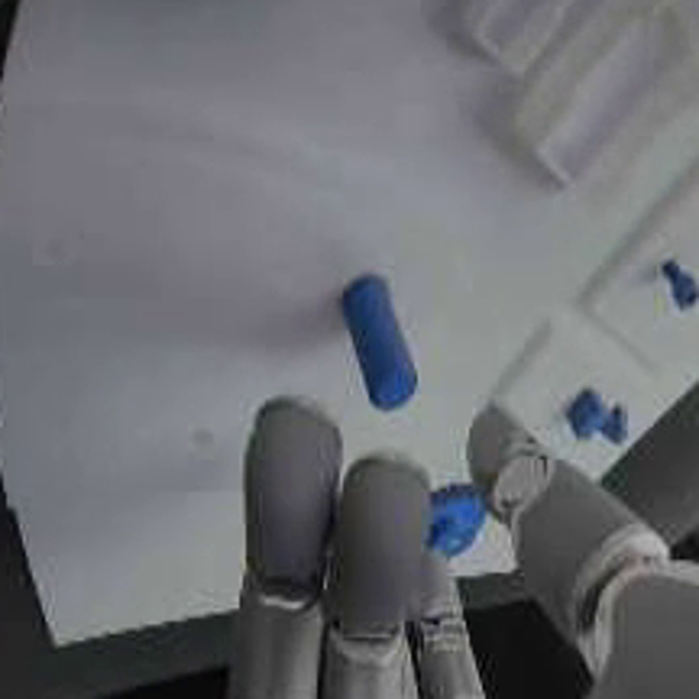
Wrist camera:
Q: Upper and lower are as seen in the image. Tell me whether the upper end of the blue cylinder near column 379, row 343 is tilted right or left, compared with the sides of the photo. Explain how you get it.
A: Ends: upper column 358, row 279; lower column 399, row 406
Result: left
